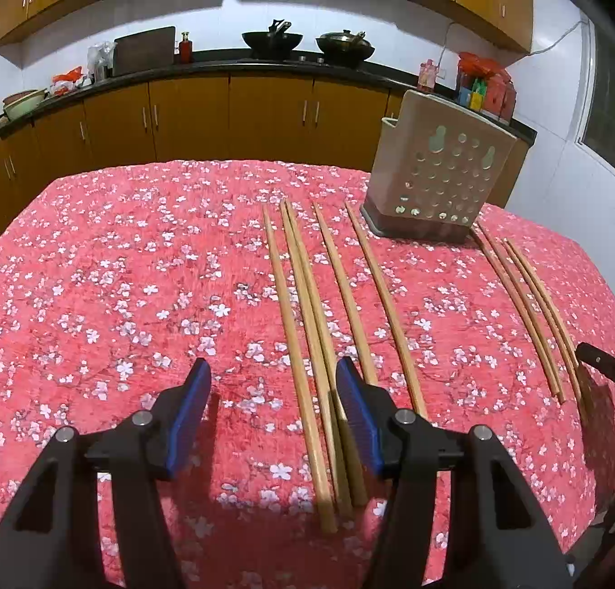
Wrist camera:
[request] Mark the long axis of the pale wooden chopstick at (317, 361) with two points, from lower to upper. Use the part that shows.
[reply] (346, 519) and (281, 201)
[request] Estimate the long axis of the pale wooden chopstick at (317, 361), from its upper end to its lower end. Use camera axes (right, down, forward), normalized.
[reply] (0.18, 0.75, -0.63)
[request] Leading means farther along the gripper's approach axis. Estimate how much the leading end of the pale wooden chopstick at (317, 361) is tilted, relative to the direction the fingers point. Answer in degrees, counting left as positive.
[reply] 7
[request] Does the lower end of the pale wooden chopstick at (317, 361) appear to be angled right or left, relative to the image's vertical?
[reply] Right.
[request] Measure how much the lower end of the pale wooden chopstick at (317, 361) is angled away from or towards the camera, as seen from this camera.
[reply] 37 degrees towards.
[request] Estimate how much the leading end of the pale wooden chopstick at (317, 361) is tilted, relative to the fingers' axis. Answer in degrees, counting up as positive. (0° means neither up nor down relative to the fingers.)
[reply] 34
